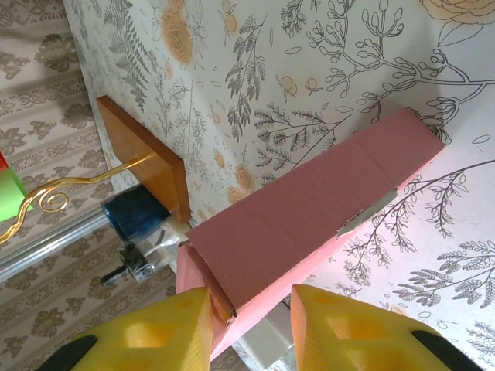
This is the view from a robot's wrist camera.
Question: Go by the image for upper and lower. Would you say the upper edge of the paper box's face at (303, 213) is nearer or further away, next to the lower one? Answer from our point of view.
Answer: Further away

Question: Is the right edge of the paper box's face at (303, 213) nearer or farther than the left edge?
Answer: Farther

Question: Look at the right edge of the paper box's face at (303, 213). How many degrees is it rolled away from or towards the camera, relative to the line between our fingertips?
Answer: Away from the camera by 15 degrees

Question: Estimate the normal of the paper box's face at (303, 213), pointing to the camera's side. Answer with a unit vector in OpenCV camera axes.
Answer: [0.25, -0.50, -0.83]

